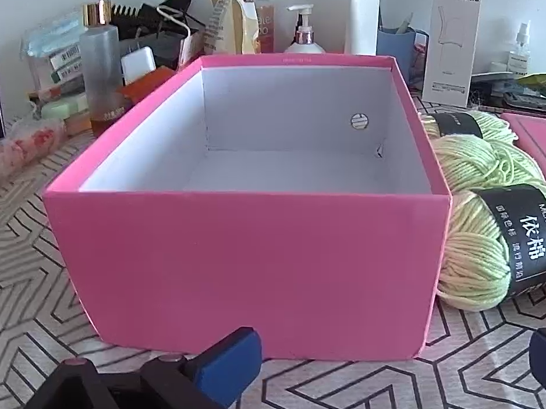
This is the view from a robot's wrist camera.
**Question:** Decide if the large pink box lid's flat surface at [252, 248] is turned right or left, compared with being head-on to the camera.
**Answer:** Left

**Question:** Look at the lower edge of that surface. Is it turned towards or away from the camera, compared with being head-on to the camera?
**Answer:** Away

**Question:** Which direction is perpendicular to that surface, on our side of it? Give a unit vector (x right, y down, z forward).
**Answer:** [-0.14, 0.52, -0.84]

